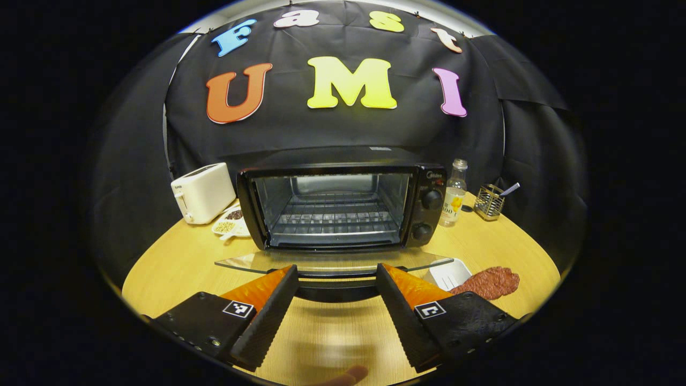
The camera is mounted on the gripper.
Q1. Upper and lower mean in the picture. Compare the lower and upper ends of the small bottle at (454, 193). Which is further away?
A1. Lower

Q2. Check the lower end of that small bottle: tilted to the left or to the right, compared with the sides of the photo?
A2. Left

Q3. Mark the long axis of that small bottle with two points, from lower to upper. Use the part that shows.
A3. (445, 226) and (460, 159)

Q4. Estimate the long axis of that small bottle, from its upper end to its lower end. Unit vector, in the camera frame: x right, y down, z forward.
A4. (-0.05, 0.97, 0.25)

